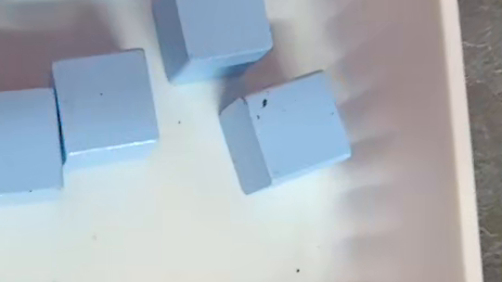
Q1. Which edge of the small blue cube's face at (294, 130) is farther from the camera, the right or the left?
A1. right

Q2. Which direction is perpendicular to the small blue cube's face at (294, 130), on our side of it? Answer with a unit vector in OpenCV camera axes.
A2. x=0.31, y=-0.16, z=-0.94

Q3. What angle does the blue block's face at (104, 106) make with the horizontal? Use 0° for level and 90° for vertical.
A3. 1 degree

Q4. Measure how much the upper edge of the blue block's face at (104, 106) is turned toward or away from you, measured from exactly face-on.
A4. away by 10 degrees

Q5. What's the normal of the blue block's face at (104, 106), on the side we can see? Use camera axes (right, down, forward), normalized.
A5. x=0.31, y=-0.13, z=-0.94

